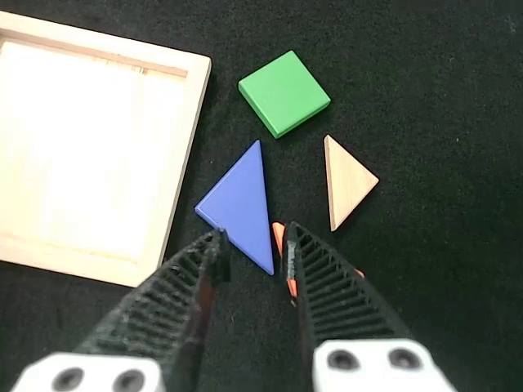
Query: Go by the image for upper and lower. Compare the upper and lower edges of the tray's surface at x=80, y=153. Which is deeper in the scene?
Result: Upper
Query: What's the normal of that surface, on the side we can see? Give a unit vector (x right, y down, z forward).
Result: [0.08, -0.22, -0.97]
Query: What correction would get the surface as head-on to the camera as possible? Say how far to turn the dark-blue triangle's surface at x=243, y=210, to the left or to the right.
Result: Turn it left by 3°
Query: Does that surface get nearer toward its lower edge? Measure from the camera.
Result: Yes
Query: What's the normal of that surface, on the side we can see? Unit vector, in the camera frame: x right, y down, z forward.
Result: [0.10, -0.24, -0.97]
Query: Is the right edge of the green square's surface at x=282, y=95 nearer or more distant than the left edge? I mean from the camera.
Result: More distant
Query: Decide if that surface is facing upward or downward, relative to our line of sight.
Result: Up
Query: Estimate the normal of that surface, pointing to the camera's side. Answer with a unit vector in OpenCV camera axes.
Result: [0.08, -0.22, -0.97]
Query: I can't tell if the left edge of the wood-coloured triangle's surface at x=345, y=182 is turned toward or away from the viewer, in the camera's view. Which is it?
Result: Toward
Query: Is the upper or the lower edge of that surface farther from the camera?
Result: Upper
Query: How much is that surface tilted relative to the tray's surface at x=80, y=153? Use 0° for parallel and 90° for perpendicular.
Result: 2°
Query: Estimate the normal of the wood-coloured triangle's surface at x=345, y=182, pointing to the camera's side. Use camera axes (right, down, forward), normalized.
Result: [0.09, -0.19, -0.98]
